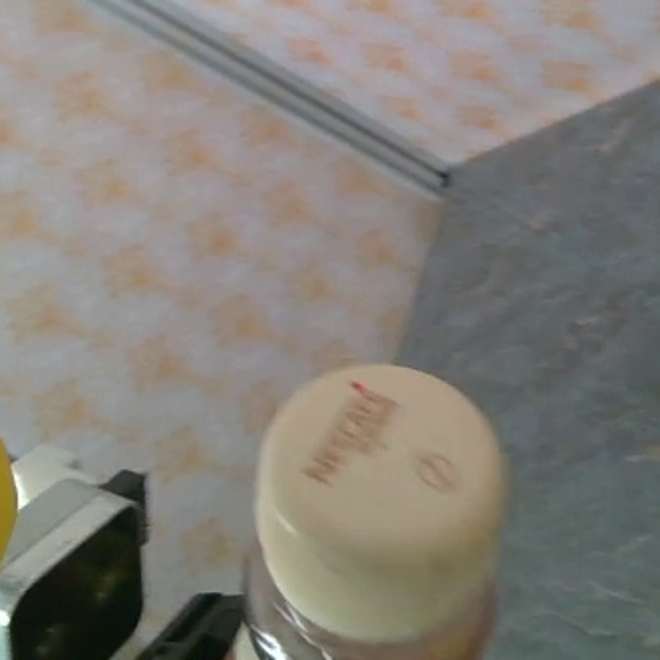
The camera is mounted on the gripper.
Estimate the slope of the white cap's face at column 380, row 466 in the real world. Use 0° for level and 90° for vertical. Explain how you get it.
Normal (right, down, forward): x=-0.04, y=-0.62, z=-0.78
Up: x=-0.85, y=-0.38, z=-0.37
Result: 56°

